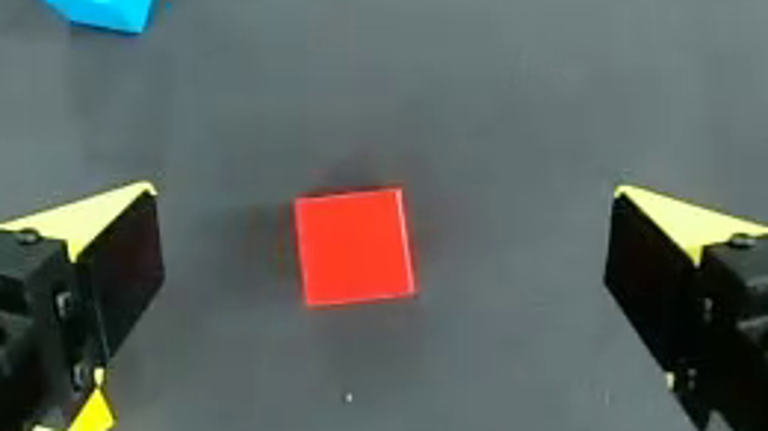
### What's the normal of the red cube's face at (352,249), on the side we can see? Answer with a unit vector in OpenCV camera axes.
[0.05, -0.01, -1.00]

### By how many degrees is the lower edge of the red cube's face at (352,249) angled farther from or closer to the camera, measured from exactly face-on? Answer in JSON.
{"direction": "farther", "degrees": 3}

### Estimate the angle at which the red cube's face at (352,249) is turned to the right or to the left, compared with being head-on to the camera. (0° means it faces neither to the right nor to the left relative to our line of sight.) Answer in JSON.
{"direction": "none", "degrees": 0}

